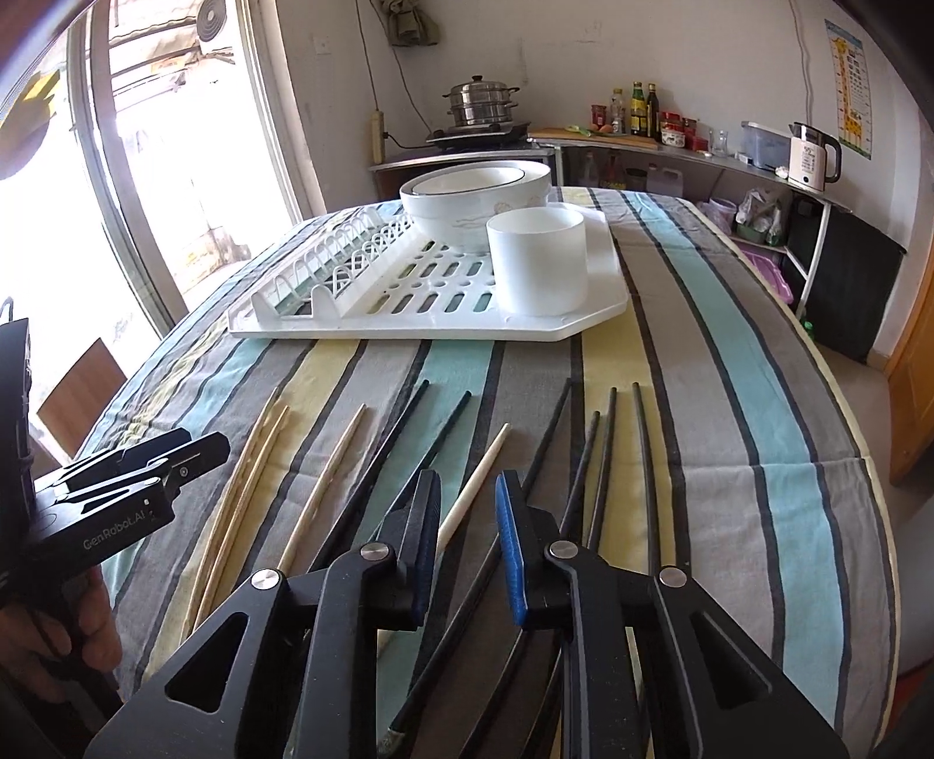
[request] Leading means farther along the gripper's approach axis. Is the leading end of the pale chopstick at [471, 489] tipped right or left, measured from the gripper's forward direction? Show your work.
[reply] Ends: upper [508, 423]; lower [432, 554]
Axis, lower to upper (right, down, forward): [0.47, -0.65, 0.60]
Fingers: [-0.01, -0.22, 0.97]
Result: Right
